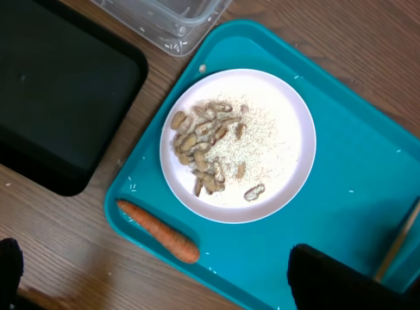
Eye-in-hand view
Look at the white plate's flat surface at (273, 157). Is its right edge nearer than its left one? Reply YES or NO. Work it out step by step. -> Normal (right, down, forward): (0.20, 0.18, -0.96)
Result: NO
